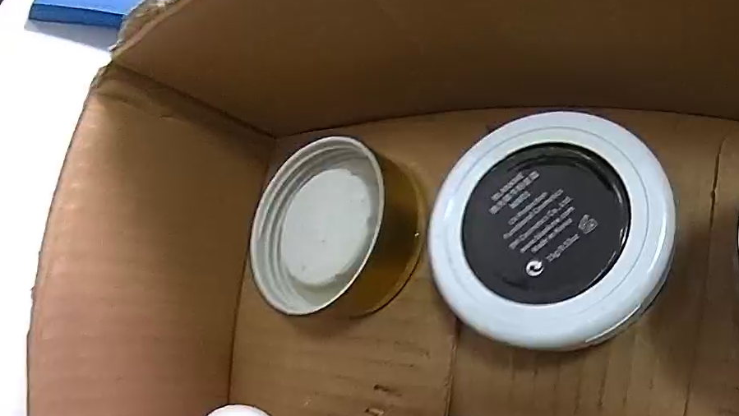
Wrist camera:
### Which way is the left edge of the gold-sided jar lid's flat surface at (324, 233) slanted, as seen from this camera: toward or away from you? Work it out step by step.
Normal (right, down, forward): x=-0.56, y=-0.28, z=-0.78
Result: away

